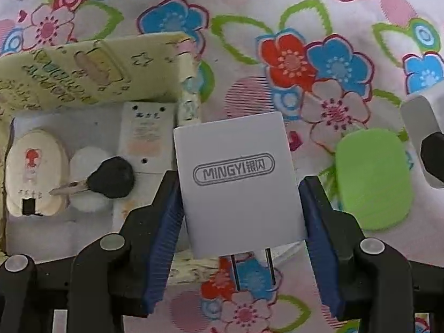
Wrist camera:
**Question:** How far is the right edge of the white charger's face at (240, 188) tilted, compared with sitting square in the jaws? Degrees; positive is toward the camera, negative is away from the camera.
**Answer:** -1

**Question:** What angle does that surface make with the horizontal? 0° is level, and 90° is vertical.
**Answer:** 11 deg.

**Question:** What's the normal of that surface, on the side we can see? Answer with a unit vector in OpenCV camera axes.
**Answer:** [-0.01, -0.01, -1.00]

